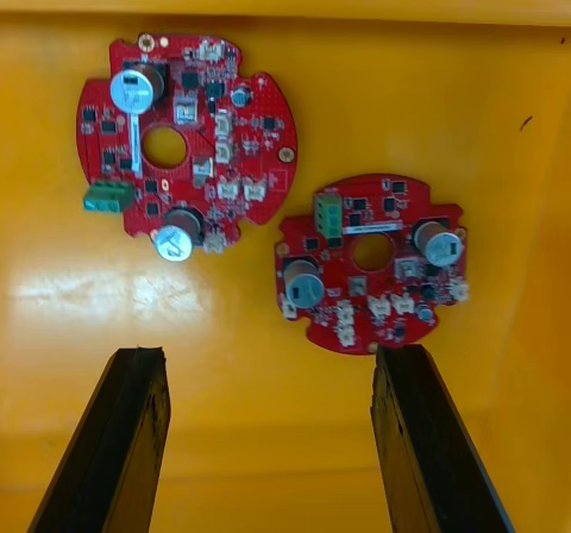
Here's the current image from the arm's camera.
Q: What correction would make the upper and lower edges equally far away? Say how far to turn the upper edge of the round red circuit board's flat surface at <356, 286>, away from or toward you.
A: Turn it away from me by 28 degrees.
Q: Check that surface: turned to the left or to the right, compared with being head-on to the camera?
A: To the right.
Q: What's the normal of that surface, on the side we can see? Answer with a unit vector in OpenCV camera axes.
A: [0.10, 0.43, -0.90]
